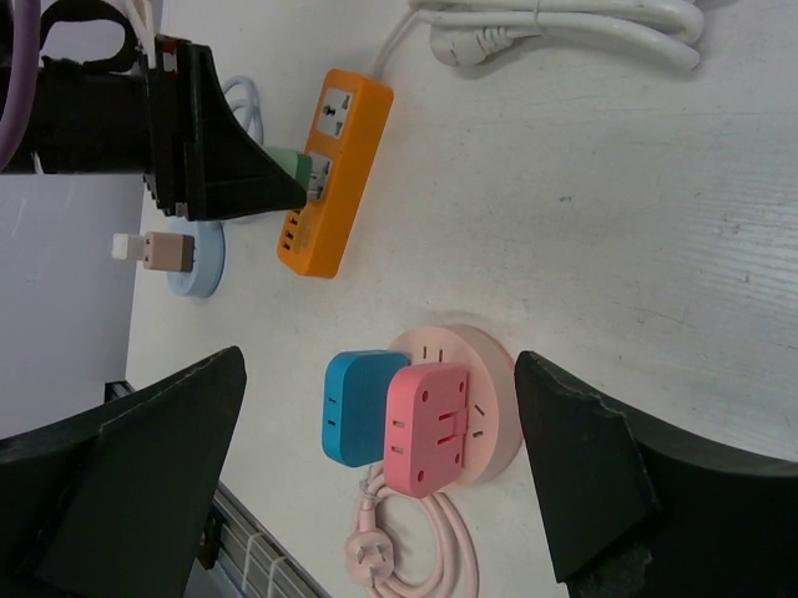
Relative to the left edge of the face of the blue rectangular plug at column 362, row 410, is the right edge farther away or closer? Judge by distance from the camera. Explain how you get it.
Normal (right, down, forward): [0.68, 0.05, -0.73]
Result: Farther away
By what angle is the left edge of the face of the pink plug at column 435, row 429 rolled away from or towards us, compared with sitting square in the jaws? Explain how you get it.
Normal (right, down, forward): [0.78, 0.05, -0.62]
Line between the fingertips: [1.00, 0.01, 0.00]
Result: Towards us by 52°
